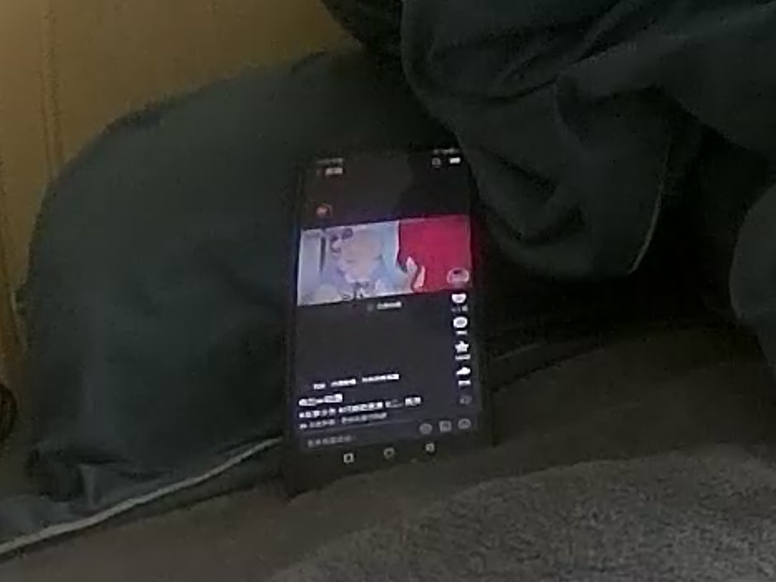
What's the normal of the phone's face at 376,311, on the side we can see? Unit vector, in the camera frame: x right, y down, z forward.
[-0.09, -0.65, -0.75]

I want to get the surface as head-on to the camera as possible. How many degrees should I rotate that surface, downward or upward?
turn it 40 deg down

